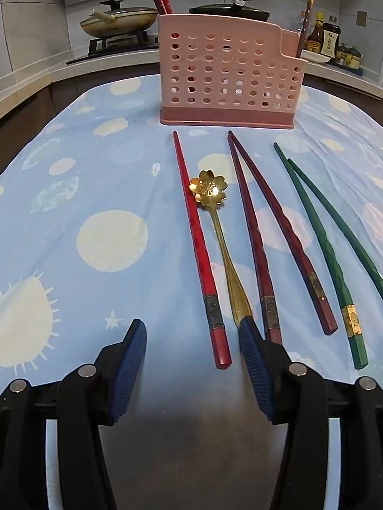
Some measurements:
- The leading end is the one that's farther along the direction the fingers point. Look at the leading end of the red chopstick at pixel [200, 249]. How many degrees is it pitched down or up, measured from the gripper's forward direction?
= Up by 39 deg
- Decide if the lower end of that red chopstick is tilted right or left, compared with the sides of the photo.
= Right
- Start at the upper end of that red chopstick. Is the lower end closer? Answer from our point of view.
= Yes
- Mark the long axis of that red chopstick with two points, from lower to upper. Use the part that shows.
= [224, 368] and [174, 131]
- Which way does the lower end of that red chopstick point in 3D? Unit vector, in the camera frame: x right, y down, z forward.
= x=0.14, y=0.79, z=-0.59
